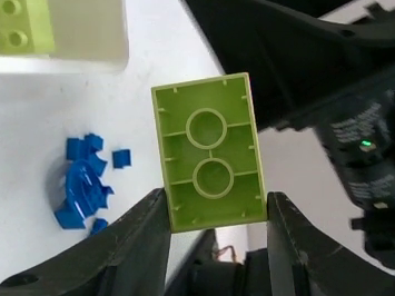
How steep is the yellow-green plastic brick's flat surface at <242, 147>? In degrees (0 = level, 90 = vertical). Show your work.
Normal (right, down, forward): [-0.10, -0.02, -0.99]
Up: [0.94, 0.00, -0.34]
Result: 76 degrees
